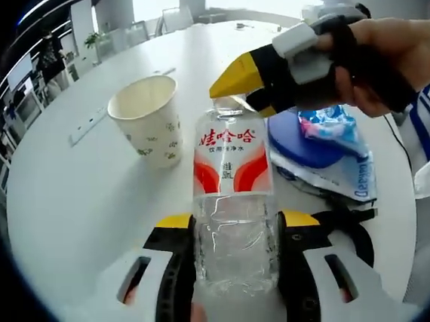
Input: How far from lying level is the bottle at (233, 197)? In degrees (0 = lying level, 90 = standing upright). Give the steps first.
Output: Ends: lower (239, 295); upper (228, 97)
Axis, upper to lower (right, down, forward): [0.01, 0.93, -0.36]
Up: [-0.07, -0.57, -0.82]
Result: 14 deg
